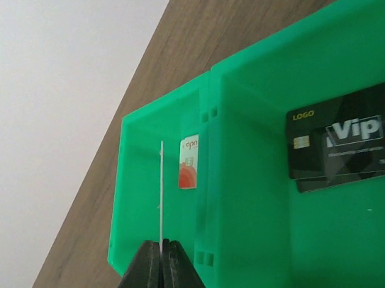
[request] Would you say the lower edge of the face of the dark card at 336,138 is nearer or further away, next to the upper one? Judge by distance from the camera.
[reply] nearer
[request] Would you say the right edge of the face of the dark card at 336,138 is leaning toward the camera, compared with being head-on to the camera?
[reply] yes
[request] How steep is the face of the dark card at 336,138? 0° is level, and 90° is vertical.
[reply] 3°
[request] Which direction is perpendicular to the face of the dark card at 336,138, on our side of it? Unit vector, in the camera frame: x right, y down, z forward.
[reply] [-0.71, -0.23, -0.67]
